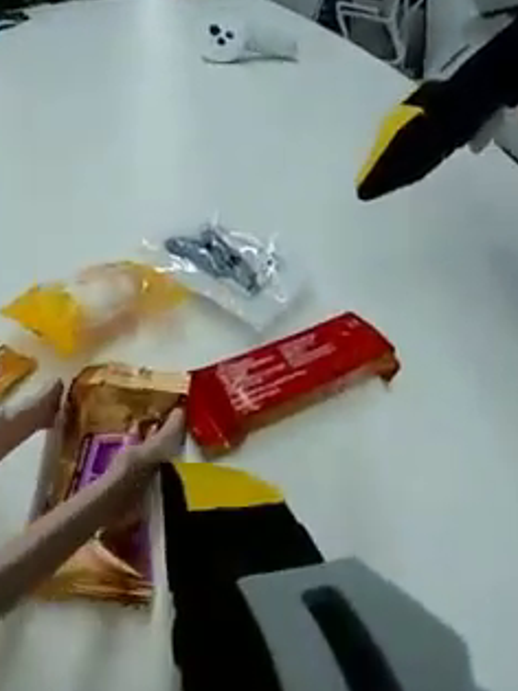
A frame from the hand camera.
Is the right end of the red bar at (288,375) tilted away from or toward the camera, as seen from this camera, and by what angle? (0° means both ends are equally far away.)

Away by 27 degrees.

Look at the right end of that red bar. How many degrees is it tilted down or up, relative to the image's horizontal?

Up by 25 degrees.

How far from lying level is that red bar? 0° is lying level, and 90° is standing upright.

3 degrees.

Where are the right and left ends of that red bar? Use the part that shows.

(385,325) and (186,418)

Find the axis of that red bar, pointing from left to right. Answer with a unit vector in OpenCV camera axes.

x=0.85, y=-0.33, z=0.40

